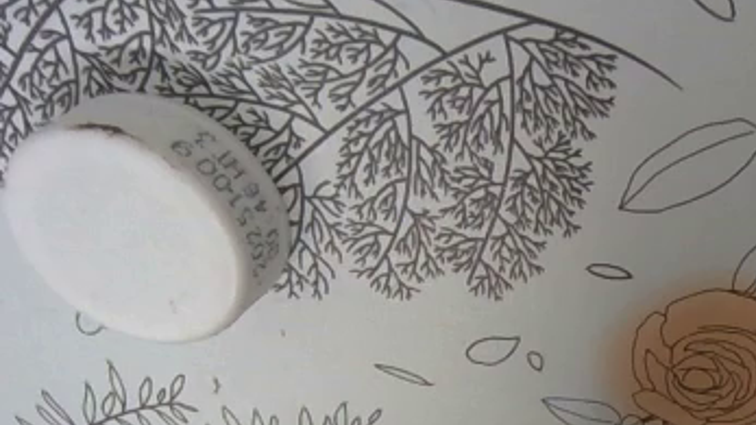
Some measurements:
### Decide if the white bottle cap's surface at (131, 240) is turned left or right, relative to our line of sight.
Left

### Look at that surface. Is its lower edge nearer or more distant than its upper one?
More distant

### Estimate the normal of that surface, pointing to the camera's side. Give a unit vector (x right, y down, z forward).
(-0.32, 0.40, -0.86)

